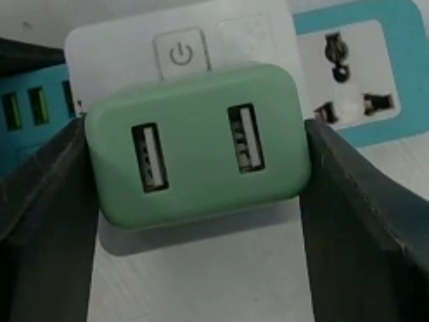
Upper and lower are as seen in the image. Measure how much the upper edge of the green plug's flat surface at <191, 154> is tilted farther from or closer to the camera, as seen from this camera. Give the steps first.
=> Normal (right, down, forward): (0.05, 0.11, -0.99)
Result: closer by 6 deg
